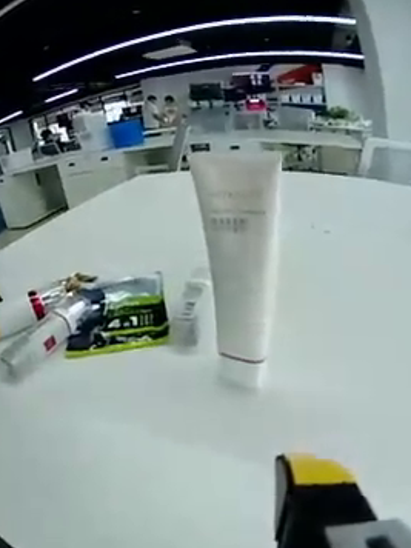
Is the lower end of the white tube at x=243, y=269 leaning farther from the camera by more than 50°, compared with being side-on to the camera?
nope
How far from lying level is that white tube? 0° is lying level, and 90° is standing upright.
86°
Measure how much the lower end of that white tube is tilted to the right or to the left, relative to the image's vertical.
right by 1°
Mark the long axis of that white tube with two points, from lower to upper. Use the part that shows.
x=240, y=387 and x=234, y=152
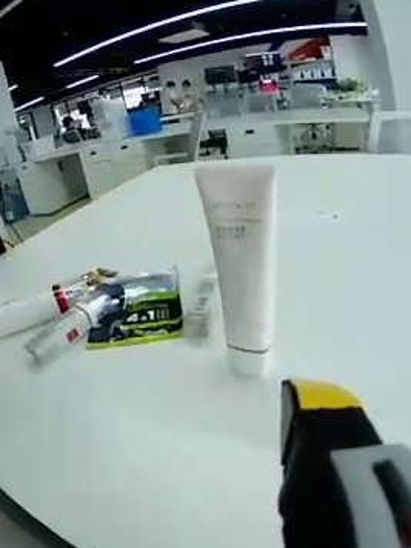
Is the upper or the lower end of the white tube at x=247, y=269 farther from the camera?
lower
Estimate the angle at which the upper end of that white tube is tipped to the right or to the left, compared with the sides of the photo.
left by 3°
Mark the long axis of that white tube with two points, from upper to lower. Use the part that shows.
x=236, y=163 and x=248, y=376
